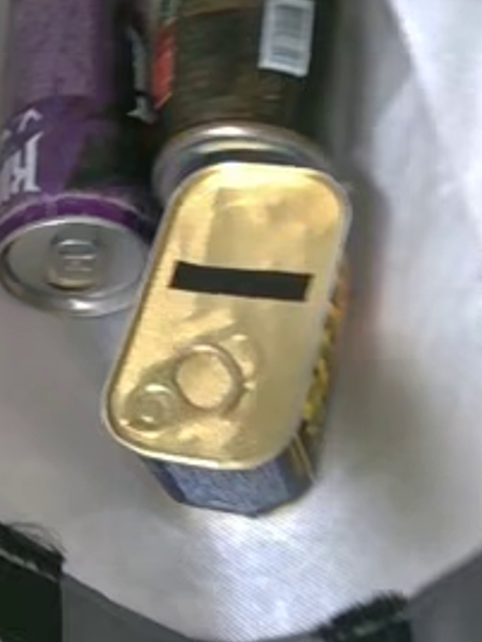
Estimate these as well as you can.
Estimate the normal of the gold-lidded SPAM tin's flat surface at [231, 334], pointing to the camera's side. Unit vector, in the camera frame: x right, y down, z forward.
(-0.12, -0.49, -0.86)
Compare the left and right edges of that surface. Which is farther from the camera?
The left edge.
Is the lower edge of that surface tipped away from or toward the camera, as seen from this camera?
Toward the camera.
